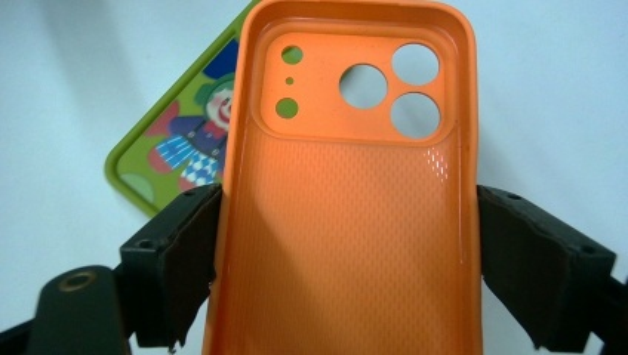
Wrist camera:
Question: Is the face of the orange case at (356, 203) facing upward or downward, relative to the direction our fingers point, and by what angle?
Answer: Up by 30 degrees

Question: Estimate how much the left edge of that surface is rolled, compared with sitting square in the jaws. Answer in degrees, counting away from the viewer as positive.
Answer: 2

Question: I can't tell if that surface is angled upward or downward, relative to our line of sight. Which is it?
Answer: Up

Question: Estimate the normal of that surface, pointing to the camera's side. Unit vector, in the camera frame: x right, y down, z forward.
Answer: x=-0.02, y=-0.22, z=-0.98

